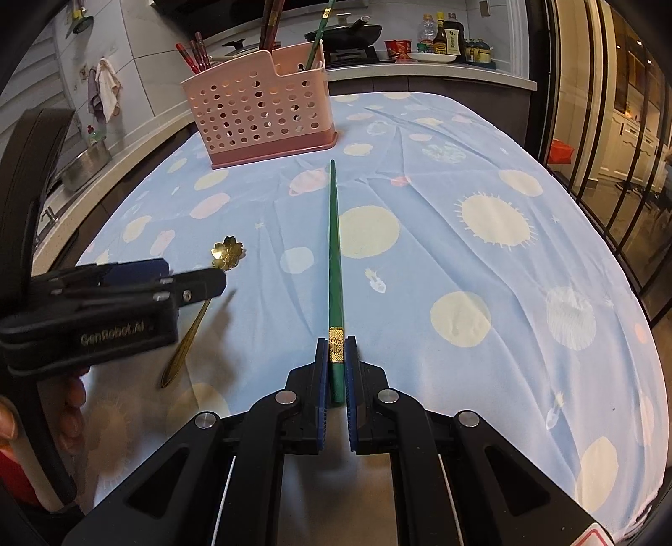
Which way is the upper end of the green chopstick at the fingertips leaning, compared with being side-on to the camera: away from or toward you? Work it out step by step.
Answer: Ends: upper (332, 159); lower (338, 405)
Axis, lower to upper (right, down, forward): (-0.02, -0.74, 0.67)
Result: Away from me
